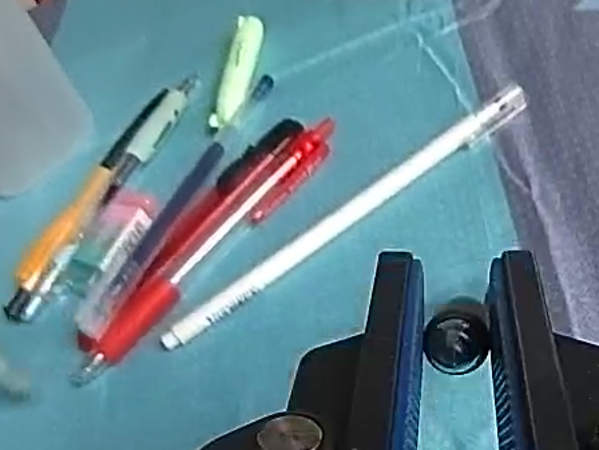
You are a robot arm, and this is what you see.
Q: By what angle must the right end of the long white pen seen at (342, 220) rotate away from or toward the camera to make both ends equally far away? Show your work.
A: Ends: right (523, 90); left (160, 345)
Axis, left to right (right, down, forward): [0.82, -0.57, 0.04]
Result: turn it 5 degrees toward the camera
